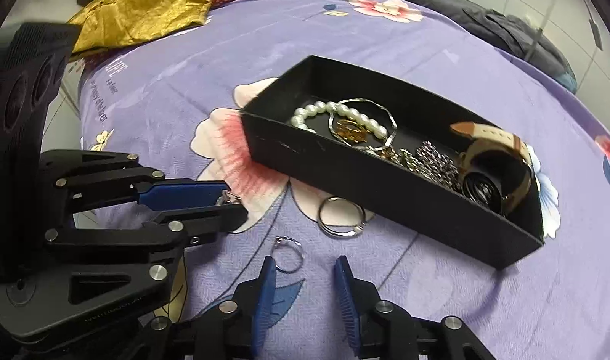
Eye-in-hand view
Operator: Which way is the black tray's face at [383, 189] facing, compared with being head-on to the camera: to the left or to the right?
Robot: left
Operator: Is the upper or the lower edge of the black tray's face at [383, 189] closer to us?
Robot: upper
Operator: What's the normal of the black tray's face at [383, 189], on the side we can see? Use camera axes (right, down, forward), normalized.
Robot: x=-0.47, y=0.70, z=-0.54
